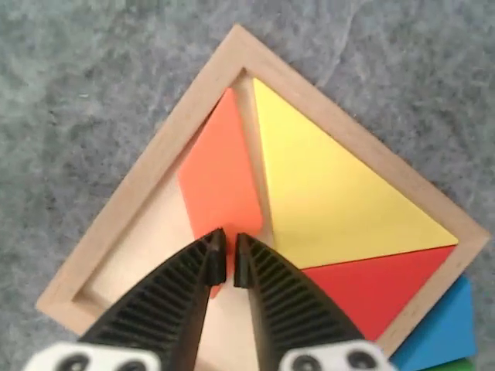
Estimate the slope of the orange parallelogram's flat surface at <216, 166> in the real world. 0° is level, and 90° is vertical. 8 deg
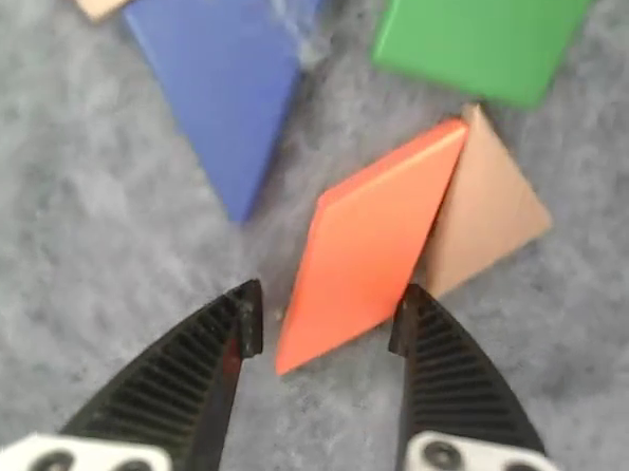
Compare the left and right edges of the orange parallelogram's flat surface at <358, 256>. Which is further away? the right edge
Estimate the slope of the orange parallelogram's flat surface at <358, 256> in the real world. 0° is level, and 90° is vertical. 2 deg
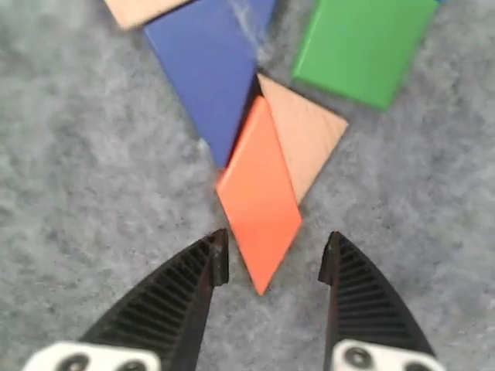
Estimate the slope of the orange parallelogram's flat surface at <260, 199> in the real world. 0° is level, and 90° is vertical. 1 deg
